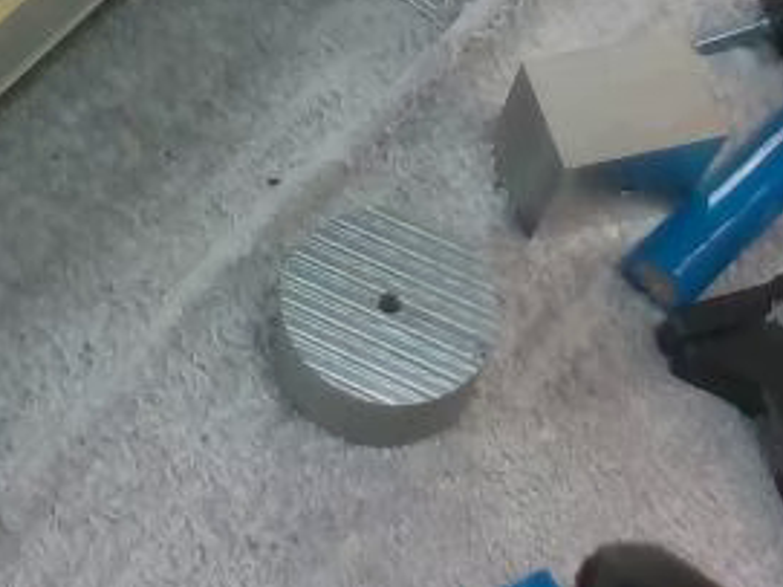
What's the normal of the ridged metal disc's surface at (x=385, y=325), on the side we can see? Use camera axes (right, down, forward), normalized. [0.10, -0.37, -0.92]
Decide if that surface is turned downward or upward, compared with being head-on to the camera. Up.
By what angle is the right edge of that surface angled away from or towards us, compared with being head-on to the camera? Away by 6 degrees.
